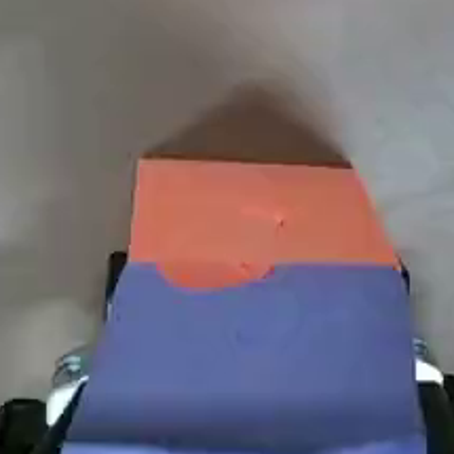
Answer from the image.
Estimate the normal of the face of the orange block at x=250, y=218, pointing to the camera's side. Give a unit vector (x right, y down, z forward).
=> x=0.03, y=-0.91, z=-0.42
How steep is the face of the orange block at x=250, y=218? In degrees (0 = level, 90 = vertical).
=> 89°
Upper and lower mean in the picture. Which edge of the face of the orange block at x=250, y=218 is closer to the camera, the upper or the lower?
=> the lower edge
